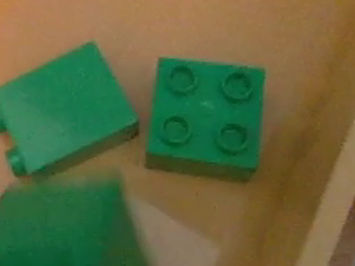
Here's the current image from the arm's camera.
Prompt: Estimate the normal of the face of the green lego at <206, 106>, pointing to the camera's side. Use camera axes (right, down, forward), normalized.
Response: (0.04, -0.19, -0.98)

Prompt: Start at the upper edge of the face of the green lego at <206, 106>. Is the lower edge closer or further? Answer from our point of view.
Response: Closer.

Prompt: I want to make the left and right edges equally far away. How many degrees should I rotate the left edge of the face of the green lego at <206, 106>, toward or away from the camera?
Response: Turn it 5 degrees away from the camera.

